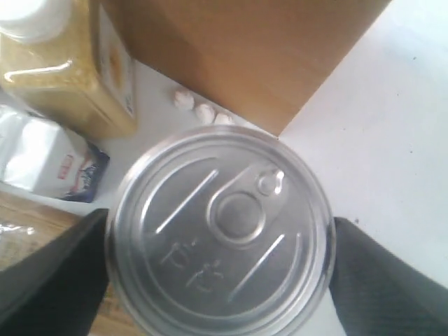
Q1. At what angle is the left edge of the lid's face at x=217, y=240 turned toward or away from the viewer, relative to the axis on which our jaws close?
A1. toward by 3 degrees

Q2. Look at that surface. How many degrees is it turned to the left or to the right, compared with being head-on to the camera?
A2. right by 3 degrees

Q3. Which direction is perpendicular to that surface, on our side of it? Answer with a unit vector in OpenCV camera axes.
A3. [0.08, -0.06, -1.00]

